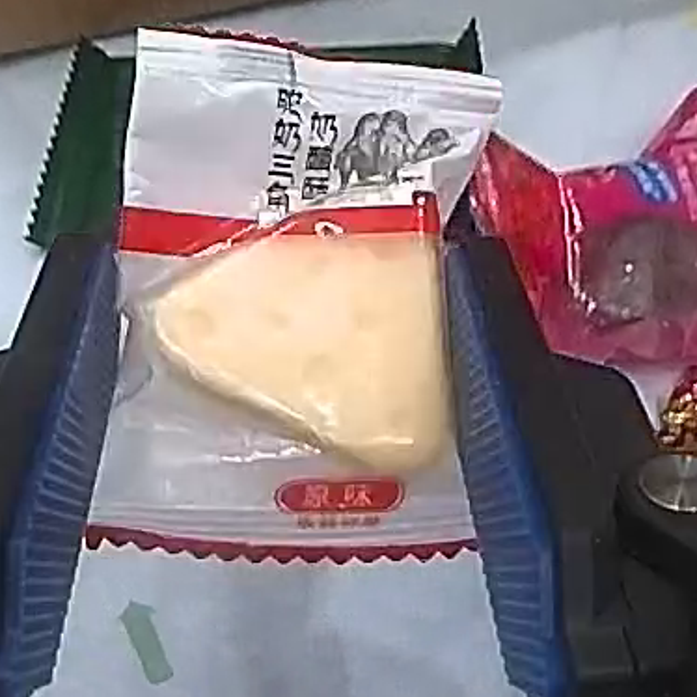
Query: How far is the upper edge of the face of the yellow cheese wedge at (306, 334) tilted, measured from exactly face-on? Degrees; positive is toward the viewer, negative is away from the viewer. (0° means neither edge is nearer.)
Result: -18
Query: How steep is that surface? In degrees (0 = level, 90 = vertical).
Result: 10 deg
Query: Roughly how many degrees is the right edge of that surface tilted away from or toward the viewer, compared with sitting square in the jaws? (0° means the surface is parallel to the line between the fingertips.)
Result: toward by 2 deg
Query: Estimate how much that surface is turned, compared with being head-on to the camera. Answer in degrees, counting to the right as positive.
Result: 0
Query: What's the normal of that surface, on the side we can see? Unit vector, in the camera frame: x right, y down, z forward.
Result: x=0.03, y=-0.29, z=-0.96
